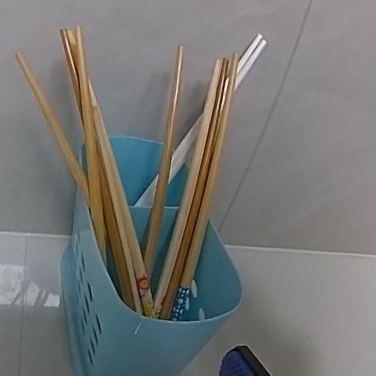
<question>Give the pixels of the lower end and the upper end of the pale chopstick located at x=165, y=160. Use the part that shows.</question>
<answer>x=145, y=273 and x=180, y=46</answer>
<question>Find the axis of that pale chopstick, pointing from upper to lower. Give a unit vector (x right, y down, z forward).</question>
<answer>[-0.17, 0.98, -0.05]</answer>
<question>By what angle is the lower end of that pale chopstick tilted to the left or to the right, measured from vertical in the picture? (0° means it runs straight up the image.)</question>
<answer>9 deg left</answer>
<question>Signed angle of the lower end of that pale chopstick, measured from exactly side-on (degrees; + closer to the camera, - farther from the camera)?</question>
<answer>6</answer>
